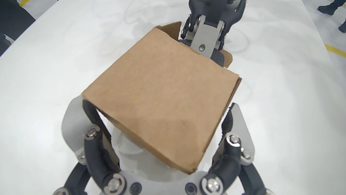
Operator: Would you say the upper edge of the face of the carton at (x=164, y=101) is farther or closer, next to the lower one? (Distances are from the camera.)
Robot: Farther.
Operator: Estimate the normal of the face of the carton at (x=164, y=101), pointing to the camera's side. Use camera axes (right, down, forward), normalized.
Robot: (0.14, -0.33, -0.93)
